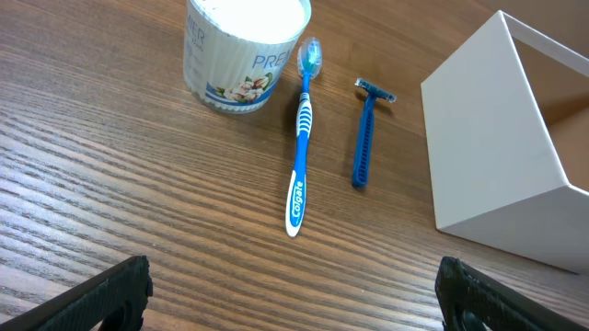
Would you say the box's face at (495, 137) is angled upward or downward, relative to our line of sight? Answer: upward
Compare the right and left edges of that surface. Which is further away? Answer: the left edge
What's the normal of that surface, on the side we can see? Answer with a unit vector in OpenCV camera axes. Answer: x=-0.93, y=-0.29, z=-0.23
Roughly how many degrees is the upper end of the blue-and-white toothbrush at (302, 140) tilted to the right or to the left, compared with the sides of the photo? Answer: to the right by 5 deg
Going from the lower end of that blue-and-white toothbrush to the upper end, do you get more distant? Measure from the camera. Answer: yes
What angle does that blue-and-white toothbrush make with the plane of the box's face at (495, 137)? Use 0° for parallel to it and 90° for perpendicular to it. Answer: 3 deg
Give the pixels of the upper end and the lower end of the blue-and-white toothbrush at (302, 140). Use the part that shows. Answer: (311, 37) and (293, 236)
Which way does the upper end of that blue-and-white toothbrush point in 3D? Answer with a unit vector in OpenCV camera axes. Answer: x=0.09, y=-0.87, z=0.49
